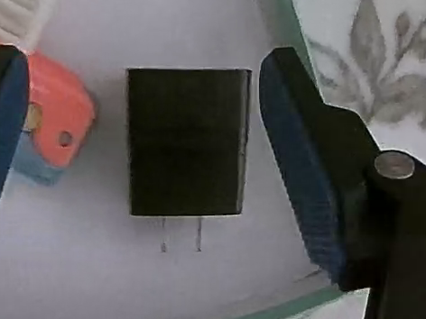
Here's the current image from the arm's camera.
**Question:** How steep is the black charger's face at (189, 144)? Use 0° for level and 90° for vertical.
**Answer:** 8°.

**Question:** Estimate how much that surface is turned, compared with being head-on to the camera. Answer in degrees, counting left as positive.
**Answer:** -4

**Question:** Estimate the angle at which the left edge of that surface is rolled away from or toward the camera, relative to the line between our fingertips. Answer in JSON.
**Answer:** {"direction": "away", "degrees": 2}

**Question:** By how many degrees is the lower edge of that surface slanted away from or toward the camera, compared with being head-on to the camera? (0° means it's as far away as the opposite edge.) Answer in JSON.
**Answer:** {"direction": "away", "degrees": 7}

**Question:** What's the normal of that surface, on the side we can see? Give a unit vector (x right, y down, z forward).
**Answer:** (0.10, 0.15, -0.98)

